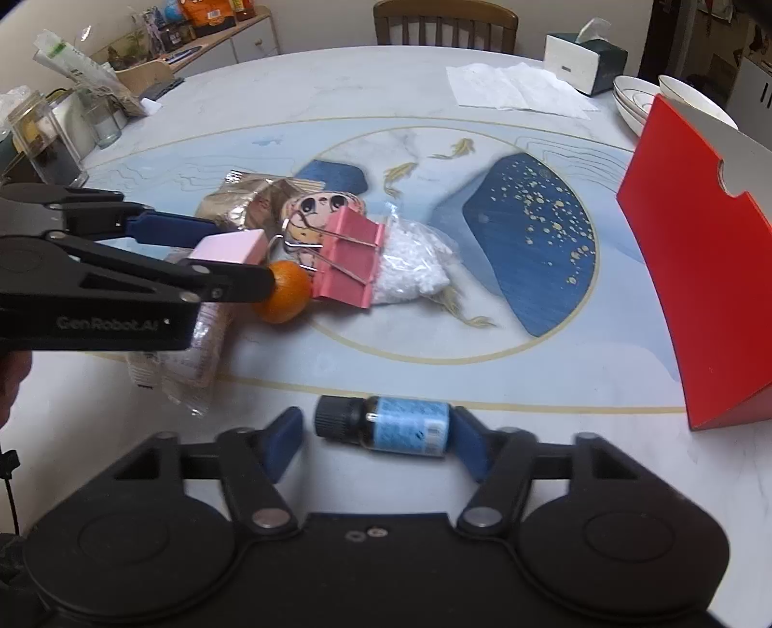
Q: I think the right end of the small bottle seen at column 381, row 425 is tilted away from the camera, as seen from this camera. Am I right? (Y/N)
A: N
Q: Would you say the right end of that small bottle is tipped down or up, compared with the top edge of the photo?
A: Down
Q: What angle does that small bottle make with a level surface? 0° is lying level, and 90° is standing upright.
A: 3 deg
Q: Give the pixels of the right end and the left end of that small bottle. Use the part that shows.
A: column 448, row 435 and column 315, row 412
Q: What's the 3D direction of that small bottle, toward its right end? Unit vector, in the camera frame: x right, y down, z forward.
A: (0.97, 0.11, -0.20)
